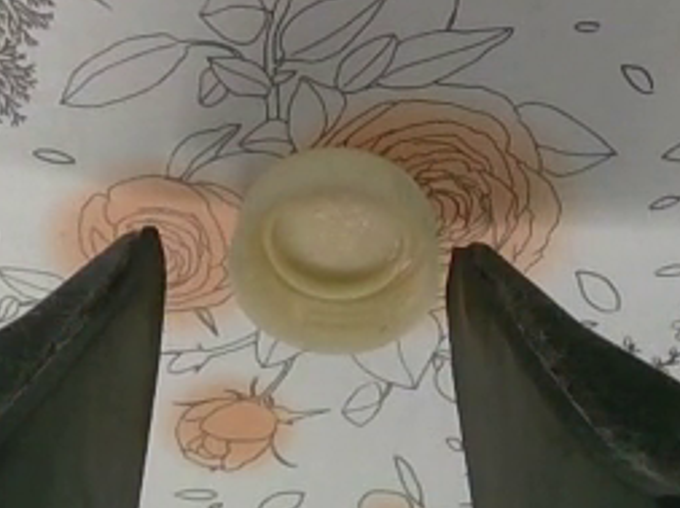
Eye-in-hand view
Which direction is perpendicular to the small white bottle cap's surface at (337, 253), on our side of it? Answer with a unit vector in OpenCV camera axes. x=-0.06, y=0.41, z=-0.91
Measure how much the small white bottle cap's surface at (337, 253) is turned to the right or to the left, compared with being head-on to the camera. 4° to the left
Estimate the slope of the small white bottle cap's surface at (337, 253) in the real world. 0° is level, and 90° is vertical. 12°
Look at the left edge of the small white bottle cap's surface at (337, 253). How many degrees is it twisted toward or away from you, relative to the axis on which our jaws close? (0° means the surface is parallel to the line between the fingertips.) 4° away from me
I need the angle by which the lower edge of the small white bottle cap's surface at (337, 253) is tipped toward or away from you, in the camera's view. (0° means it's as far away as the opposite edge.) 24° away from me
